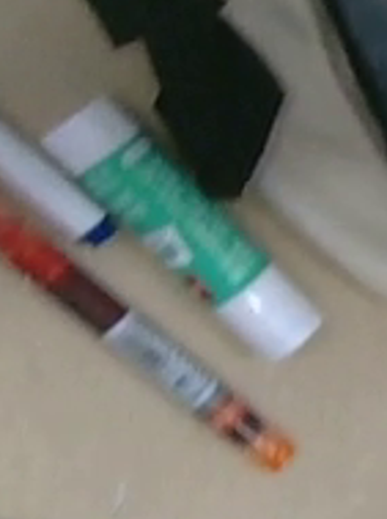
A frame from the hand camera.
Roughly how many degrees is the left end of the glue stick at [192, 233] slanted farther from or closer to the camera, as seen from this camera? 8 degrees closer
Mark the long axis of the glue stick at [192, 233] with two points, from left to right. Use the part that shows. [72, 115] and [303, 343]
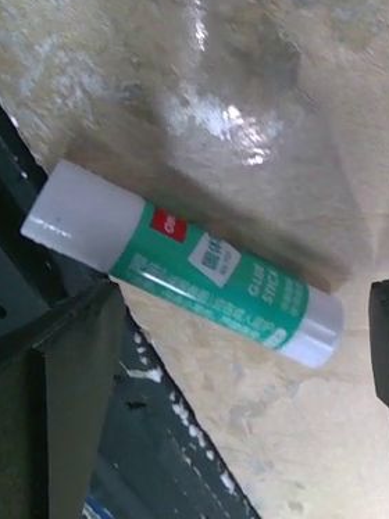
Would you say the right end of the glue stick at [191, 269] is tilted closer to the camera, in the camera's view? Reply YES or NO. NO
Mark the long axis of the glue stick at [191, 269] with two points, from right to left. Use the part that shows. [339, 340] and [39, 195]
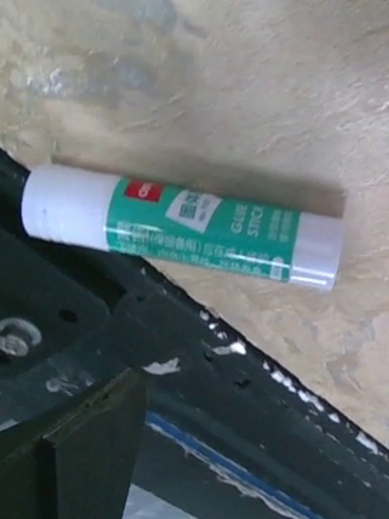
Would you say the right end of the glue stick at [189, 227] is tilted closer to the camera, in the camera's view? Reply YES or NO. YES
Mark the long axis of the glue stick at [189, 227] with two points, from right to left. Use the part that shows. [339, 258] and [23, 194]
